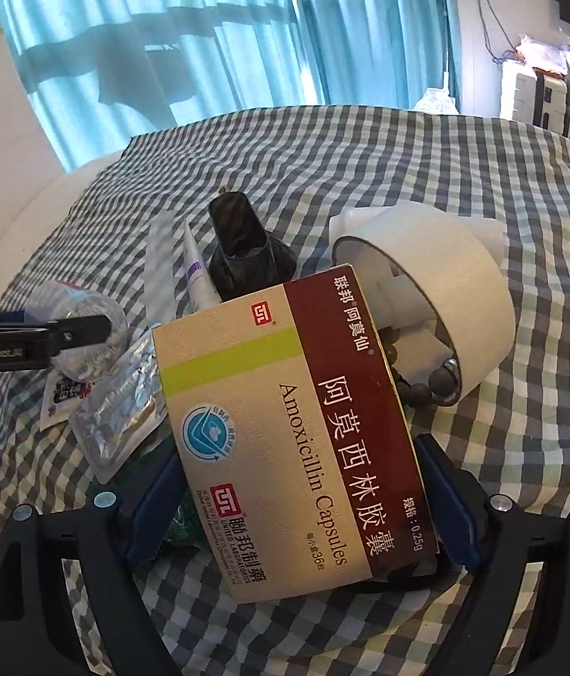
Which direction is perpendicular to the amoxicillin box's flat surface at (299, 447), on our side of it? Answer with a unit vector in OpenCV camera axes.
(-0.12, -0.23, -0.97)
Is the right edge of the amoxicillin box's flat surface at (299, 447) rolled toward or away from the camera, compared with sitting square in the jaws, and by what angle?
toward by 4°
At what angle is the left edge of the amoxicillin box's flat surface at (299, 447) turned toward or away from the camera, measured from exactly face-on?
away by 5°
